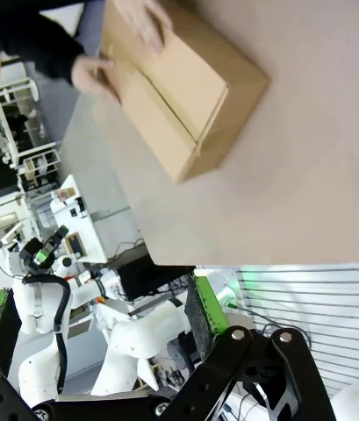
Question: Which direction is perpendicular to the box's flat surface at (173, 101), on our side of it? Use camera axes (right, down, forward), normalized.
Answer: x=-0.79, y=0.35, z=-0.51

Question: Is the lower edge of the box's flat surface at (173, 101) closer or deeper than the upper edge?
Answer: Deeper.

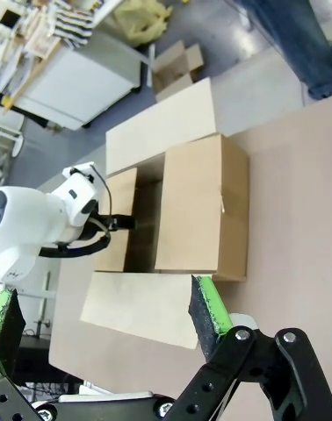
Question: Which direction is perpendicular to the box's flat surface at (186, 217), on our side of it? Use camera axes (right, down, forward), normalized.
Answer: x=-0.67, y=-0.22, z=-0.71

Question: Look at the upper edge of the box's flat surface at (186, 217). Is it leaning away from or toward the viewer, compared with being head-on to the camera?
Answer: Away.

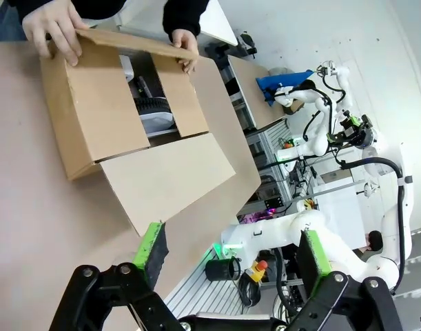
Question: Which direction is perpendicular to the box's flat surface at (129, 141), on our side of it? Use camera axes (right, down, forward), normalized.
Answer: x=0.80, y=-0.30, z=-0.52

